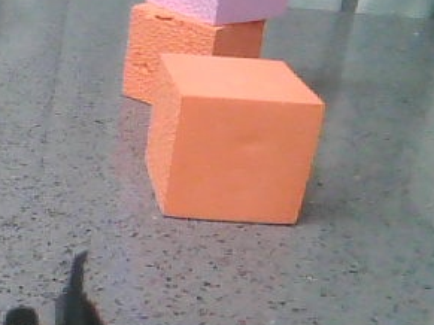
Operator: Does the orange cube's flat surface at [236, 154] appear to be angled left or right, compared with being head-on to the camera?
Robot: Right
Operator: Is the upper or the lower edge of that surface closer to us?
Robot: Upper
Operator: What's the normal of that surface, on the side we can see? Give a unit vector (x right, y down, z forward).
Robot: x=0.21, y=0.42, z=-0.88
